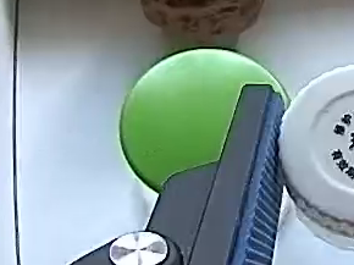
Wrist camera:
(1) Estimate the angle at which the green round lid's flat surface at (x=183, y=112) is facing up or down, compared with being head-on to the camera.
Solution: 26 degrees up
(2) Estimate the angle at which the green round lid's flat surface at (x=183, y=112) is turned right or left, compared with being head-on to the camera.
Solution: 7 degrees left
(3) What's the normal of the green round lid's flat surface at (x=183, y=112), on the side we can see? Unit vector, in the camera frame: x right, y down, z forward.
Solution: [-0.11, -0.42, -0.90]
